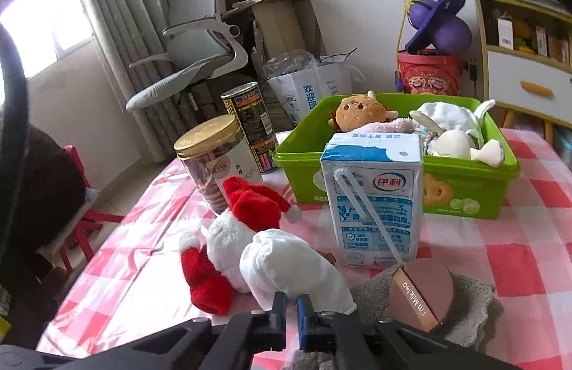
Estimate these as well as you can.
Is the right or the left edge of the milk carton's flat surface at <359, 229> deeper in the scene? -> the left edge
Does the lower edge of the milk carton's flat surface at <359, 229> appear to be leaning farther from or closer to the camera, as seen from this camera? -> farther from the camera
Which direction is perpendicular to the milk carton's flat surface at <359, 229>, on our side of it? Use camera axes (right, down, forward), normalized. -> (-0.35, 0.57, -0.74)
